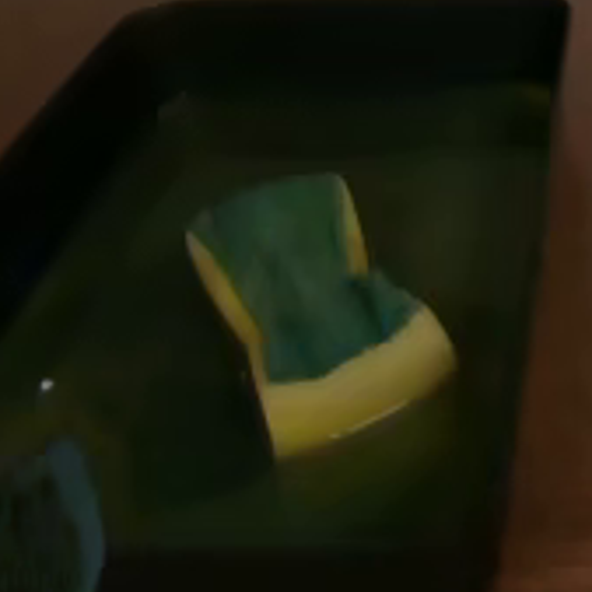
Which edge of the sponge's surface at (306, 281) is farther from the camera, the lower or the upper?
upper
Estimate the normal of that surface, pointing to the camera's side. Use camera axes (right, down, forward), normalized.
[-0.24, -0.72, -0.66]
